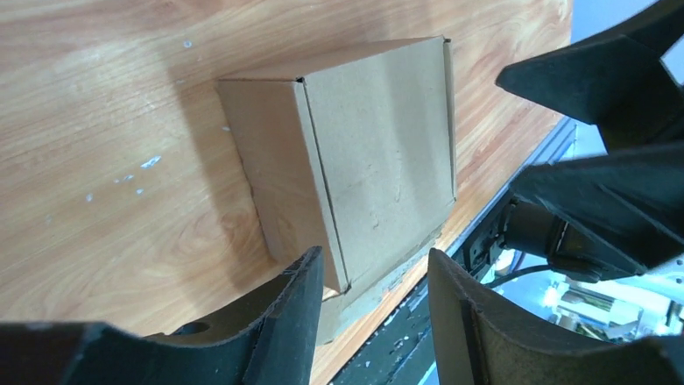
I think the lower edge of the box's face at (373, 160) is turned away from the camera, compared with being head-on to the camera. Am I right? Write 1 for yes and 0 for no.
1

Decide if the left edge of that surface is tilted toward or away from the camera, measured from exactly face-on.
Toward.

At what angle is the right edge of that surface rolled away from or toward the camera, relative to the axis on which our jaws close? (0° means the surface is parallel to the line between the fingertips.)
48° away.

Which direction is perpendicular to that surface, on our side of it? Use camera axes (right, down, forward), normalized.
x=0.69, y=0.19, z=-0.70

